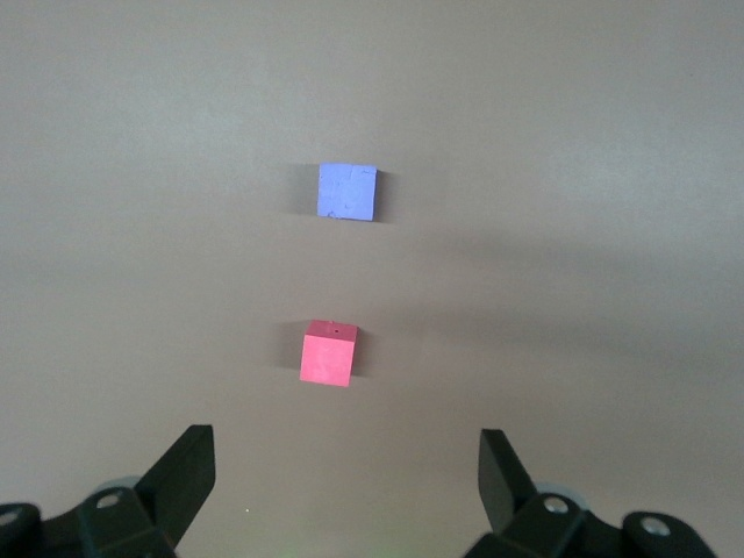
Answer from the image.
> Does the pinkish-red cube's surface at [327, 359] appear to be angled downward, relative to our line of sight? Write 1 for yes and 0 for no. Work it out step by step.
Normal (right, down, forward): x=-0.02, y=0.21, z=-0.98
Result: 1
